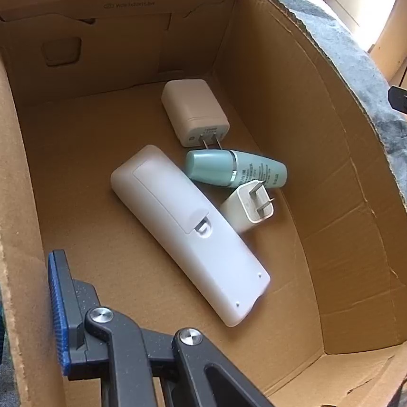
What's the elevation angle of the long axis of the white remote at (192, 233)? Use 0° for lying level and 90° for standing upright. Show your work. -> Ends: upper (125, 160); lower (253, 310)
Axis, lower to upper (right, down, forward): [-0.69, -0.72, -0.05]
Up: [0.41, -0.38, -0.83]
Result: 2°
